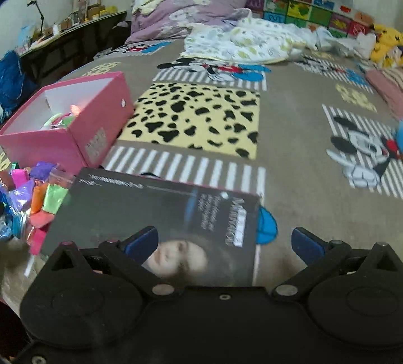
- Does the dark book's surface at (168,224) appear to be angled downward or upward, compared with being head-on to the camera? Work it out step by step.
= Normal (right, down, forward): [-0.04, -0.60, -0.80]
Result: upward
